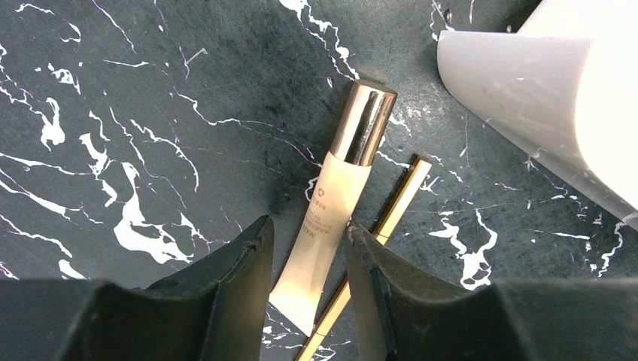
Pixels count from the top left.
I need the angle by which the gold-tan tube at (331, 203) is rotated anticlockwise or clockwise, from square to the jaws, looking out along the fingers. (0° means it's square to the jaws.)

clockwise by 19 degrees

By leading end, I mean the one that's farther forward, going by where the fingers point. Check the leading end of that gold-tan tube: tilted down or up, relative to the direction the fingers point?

up

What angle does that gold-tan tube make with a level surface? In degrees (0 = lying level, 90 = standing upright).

1 degree

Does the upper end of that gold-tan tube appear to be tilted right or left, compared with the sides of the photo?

right

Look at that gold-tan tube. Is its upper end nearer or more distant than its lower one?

nearer

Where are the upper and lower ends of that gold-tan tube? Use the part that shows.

(377, 84) and (283, 325)

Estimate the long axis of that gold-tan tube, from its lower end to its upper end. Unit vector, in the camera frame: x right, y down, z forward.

x=0.31, y=-0.86, z=-0.41

